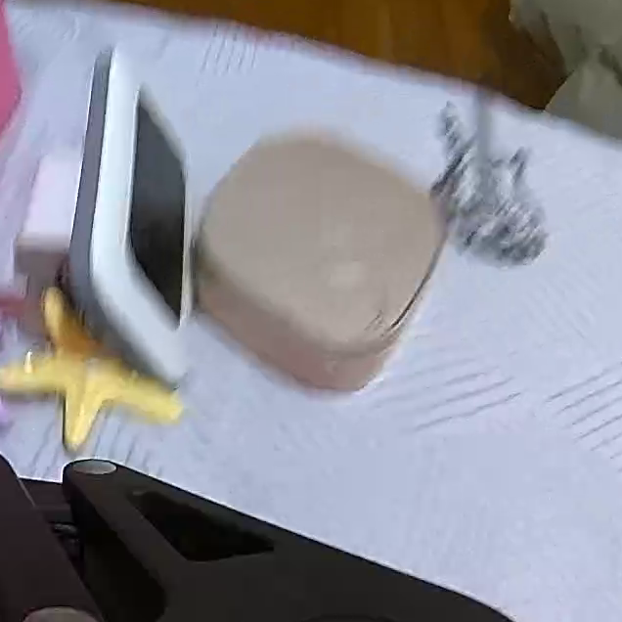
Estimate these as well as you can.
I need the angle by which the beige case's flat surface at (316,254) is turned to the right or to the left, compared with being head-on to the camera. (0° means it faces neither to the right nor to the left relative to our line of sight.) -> 13° right
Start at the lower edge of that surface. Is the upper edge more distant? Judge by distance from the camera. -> yes
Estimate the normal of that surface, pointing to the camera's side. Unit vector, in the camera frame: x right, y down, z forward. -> x=0.19, y=-0.53, z=-0.82
